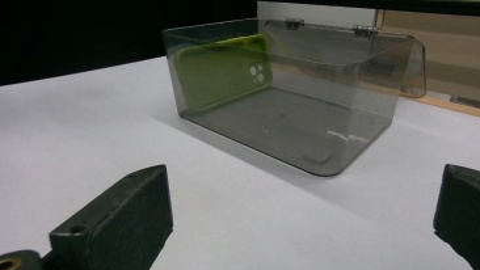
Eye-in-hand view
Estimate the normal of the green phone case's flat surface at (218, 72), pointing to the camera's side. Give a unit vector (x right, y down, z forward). (-0.70, 0.38, -0.60)
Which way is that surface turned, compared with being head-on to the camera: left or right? Left
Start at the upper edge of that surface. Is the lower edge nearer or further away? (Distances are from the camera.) Further away
